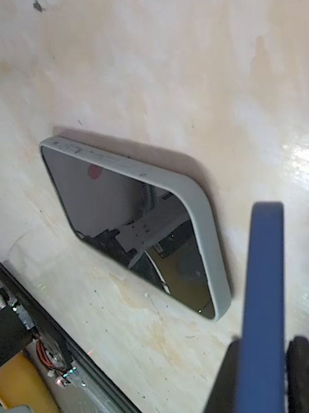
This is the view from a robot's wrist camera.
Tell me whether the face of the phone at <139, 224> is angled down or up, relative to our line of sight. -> down
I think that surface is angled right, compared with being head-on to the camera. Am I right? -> no
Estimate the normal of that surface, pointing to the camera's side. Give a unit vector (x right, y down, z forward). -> (-0.76, 0.49, -0.43)
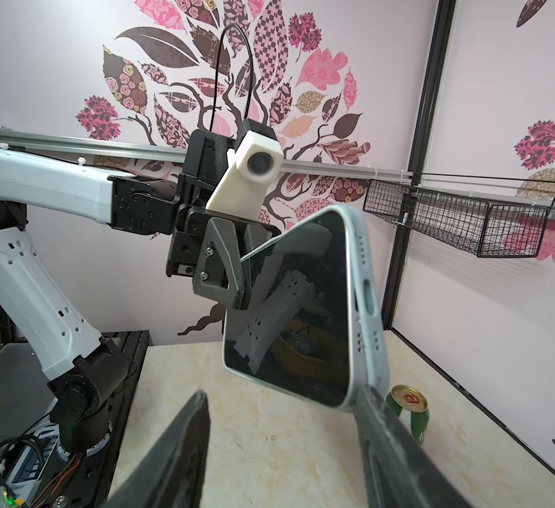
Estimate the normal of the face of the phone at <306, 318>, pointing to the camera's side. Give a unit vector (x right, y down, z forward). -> (-0.90, -0.12, -0.42)
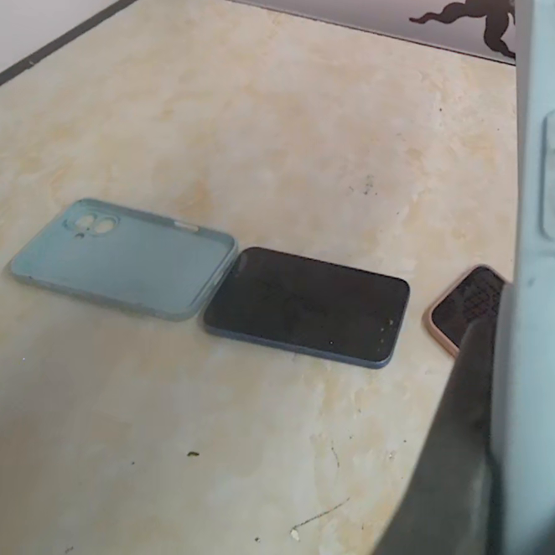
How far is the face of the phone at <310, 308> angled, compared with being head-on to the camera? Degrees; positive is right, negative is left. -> -3
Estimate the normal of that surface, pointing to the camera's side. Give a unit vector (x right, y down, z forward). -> (-0.07, -0.62, -0.78)
